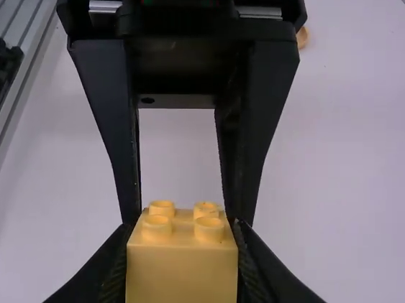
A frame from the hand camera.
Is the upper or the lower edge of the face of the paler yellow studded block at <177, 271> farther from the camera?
Lower
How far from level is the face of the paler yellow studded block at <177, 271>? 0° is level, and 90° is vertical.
39°
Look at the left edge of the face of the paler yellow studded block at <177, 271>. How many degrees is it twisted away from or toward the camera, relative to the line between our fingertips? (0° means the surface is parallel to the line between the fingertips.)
1° away
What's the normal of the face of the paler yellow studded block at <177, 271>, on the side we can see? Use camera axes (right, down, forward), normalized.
[0.06, 0.14, -0.99]
